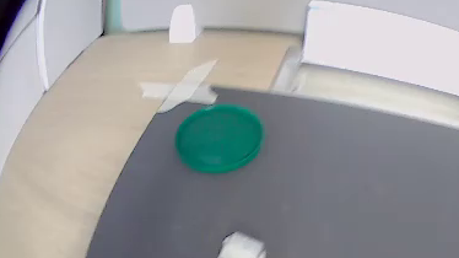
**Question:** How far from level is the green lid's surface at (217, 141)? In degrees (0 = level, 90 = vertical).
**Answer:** 1 deg

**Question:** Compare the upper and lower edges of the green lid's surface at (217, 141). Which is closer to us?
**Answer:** lower

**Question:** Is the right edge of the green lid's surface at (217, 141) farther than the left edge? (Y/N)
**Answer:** N

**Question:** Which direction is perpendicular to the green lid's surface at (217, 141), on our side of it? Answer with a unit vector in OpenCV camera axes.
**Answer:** x=-0.10, y=-0.73, z=-0.68

